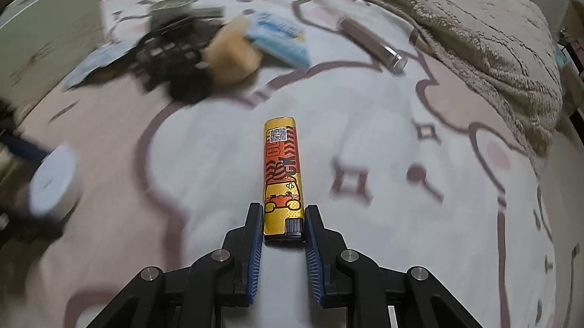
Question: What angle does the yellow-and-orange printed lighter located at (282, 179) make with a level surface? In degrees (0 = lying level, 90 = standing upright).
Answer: 1 degree

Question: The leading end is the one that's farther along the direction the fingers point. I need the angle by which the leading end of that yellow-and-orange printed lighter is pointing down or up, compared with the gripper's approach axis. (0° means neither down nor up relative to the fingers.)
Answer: 40 degrees up

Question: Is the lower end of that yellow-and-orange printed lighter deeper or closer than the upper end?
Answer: closer

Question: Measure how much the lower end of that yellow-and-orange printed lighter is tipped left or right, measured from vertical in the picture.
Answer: 1 degree right

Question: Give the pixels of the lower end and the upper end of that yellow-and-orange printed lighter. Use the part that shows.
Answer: (284, 241) and (281, 117)

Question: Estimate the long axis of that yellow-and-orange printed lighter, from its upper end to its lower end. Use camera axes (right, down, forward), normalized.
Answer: (0.04, 0.84, -0.54)

